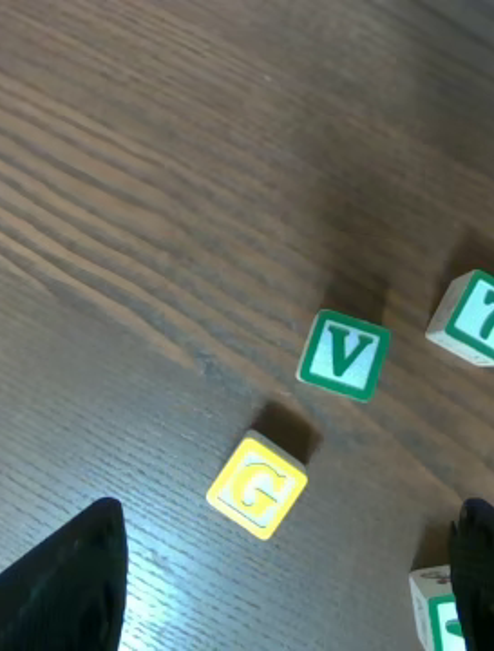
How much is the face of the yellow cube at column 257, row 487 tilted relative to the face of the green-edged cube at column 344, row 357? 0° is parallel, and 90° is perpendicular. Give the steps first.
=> Normal (right, down, forward): (-0.04, -0.09, -0.99)
Other normal: (-0.06, -0.08, -1.00)
Result: 1 degree
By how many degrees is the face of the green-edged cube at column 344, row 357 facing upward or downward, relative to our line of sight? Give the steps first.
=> Normal (right, down, forward): (-0.06, -0.08, -1.00)
Result: 1 degree upward
